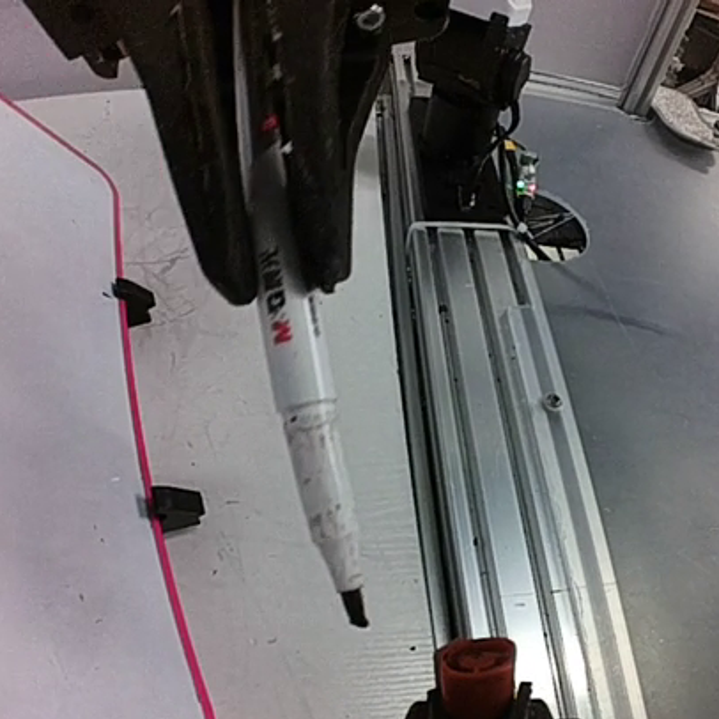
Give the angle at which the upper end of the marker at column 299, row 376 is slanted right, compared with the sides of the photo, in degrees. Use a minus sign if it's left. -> -11
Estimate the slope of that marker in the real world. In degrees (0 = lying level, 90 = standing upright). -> 34°
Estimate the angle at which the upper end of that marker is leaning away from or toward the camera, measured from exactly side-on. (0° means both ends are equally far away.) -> 3° away
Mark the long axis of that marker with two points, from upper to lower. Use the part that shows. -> column 259, row 121 and column 359, row 627
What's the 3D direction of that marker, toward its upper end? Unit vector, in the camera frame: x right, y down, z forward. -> (-0.20, -0.98, 0.05)
